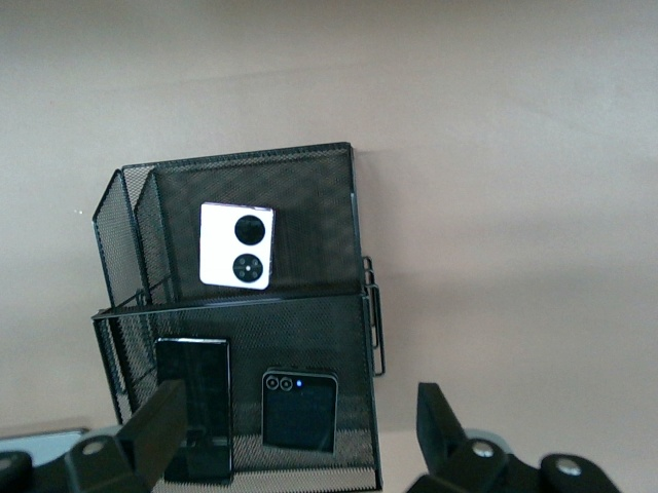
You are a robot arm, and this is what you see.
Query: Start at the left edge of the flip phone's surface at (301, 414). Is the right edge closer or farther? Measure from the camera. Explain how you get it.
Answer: Normal (right, down, forward): x=-0.10, y=0.17, z=-0.98
Result: closer
